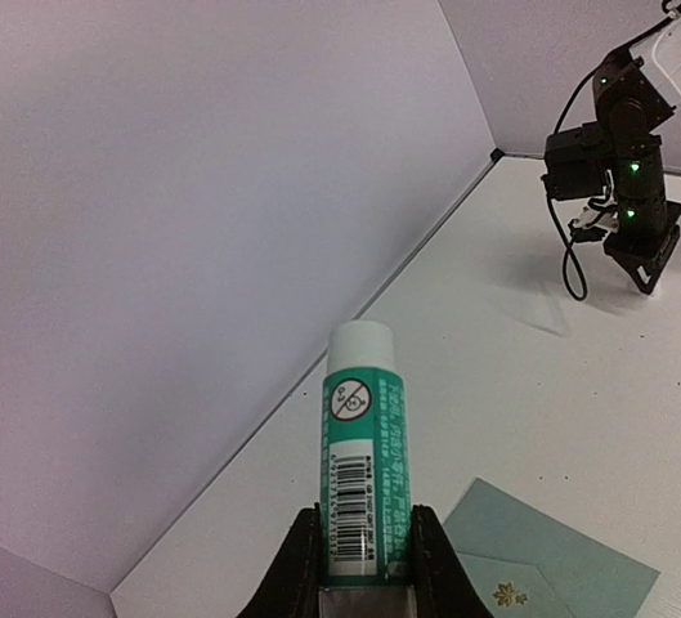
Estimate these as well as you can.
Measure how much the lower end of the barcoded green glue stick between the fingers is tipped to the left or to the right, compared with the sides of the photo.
1° to the right.
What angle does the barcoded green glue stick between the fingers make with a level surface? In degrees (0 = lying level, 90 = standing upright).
11°.
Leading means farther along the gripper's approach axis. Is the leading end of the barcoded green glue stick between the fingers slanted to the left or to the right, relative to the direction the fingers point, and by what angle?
2° to the left.
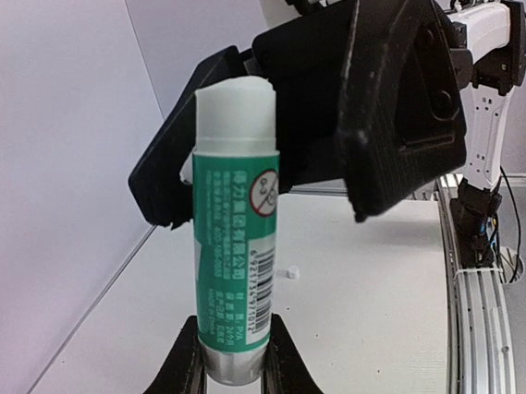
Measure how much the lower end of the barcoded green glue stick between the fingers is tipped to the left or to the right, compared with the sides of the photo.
1° to the left.
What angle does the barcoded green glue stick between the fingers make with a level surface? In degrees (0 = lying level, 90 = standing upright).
66°.
